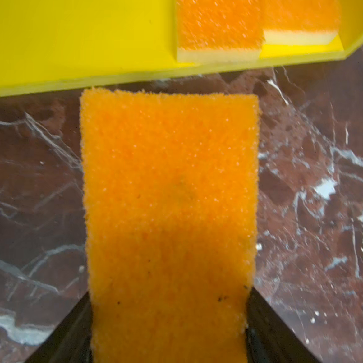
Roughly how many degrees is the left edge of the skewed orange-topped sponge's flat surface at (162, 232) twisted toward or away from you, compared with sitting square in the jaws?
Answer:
1 degree toward
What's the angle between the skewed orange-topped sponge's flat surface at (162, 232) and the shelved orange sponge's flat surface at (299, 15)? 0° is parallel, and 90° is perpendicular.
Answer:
9 degrees
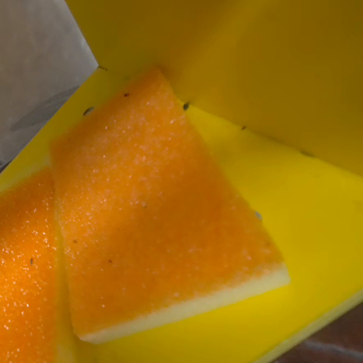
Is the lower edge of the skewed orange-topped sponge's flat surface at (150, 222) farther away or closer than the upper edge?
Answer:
Closer
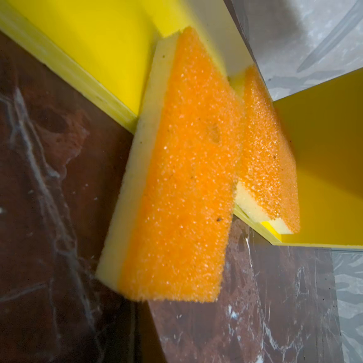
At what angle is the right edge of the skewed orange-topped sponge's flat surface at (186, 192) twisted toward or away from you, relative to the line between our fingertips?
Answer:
37 degrees away
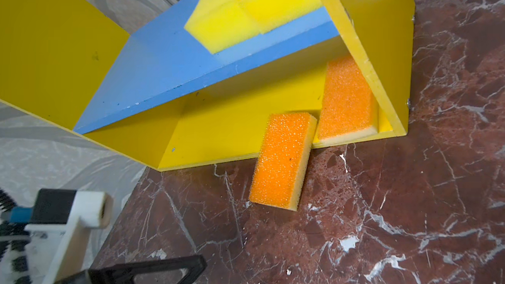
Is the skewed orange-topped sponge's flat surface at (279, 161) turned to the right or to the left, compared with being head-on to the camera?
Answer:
Left
